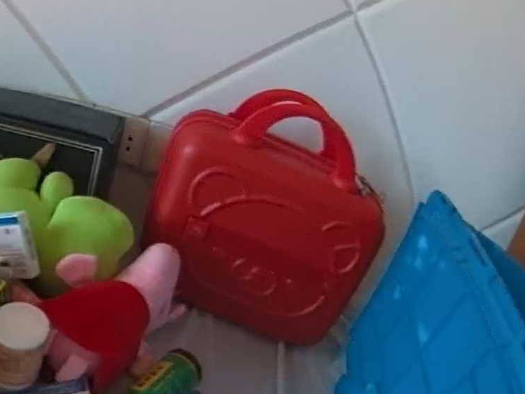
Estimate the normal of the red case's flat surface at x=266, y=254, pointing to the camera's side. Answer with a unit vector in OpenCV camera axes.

[0.08, 0.39, -0.92]

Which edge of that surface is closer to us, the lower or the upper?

upper

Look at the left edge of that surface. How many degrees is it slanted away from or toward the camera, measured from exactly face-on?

4 degrees toward

